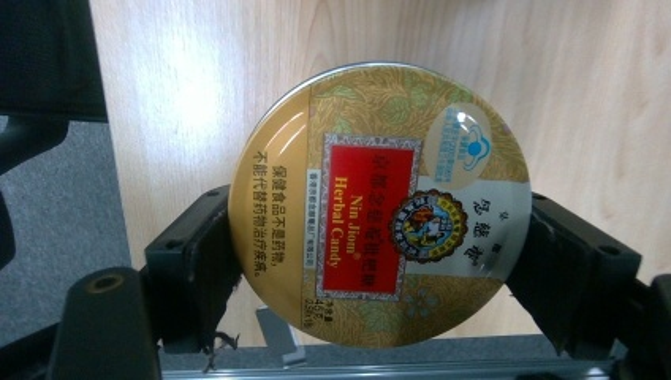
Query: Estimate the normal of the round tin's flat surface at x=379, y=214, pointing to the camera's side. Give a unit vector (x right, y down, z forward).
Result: (0.01, 0.31, -0.95)
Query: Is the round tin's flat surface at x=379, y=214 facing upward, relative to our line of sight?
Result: no
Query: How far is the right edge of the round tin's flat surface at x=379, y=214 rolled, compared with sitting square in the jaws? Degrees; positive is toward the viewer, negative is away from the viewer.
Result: 0
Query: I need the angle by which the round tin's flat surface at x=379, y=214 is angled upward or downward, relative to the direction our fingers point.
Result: 0 degrees
